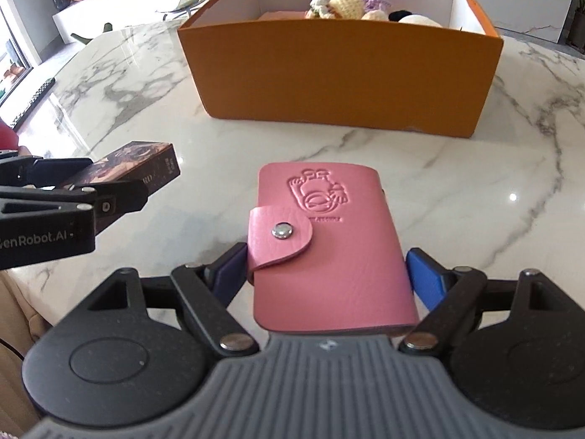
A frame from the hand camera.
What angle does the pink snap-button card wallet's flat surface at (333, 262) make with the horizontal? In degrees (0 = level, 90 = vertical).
7°
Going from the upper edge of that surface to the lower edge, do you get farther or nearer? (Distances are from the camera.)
nearer
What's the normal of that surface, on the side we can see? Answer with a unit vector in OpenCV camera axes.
(-0.04, -0.54, -0.84)
